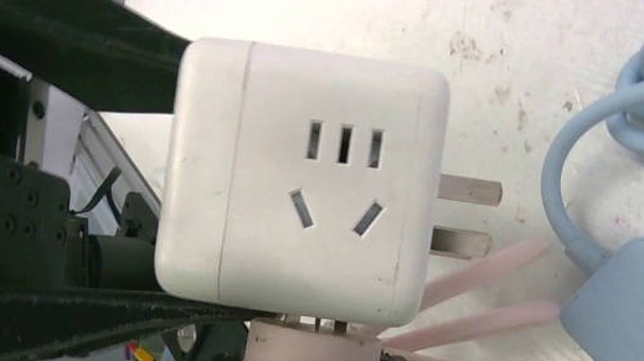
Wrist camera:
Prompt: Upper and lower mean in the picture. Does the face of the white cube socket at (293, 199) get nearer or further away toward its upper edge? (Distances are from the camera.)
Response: further away

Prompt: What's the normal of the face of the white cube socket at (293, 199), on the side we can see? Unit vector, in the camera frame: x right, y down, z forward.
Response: [0.02, -0.19, -0.98]

